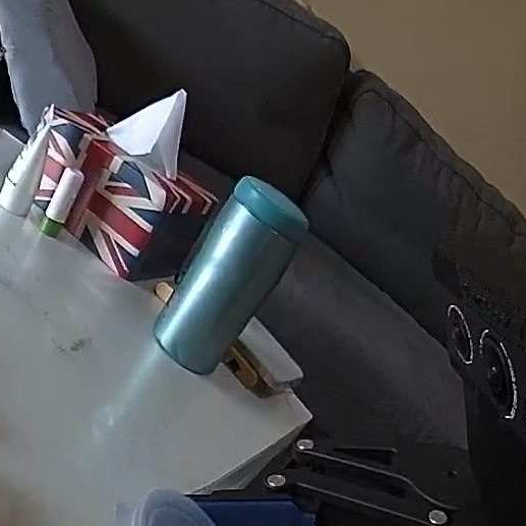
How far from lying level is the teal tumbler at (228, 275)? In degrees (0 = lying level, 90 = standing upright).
89 deg
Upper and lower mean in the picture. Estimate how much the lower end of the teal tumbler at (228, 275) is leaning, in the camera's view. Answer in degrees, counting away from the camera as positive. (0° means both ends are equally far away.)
17
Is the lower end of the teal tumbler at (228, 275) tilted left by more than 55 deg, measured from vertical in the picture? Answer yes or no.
no
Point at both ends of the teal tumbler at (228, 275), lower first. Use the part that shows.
(174, 359) and (278, 190)
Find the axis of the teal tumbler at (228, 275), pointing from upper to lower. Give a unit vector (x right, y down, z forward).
x=-0.56, y=0.79, z=0.24
